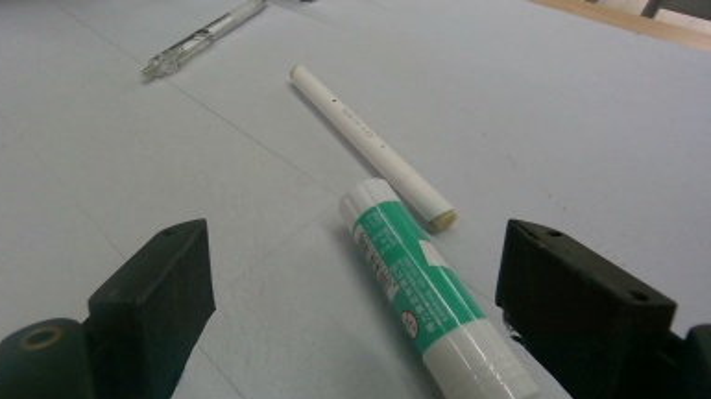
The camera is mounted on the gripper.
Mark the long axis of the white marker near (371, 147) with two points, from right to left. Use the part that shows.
(449, 224) and (292, 69)
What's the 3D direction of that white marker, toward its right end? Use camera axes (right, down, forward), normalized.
x=0.55, y=0.64, z=-0.54
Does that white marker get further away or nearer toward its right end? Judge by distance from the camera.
Nearer.
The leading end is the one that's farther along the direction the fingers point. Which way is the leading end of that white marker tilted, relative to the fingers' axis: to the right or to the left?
To the left.
